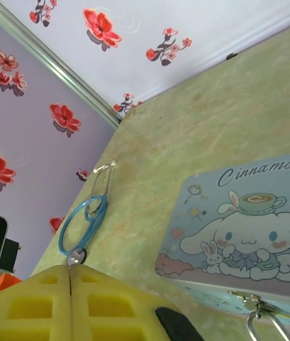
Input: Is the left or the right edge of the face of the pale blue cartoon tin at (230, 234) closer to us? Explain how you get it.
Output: Normal (right, down, forward): (-0.65, -0.59, -0.48)
Result: Right.
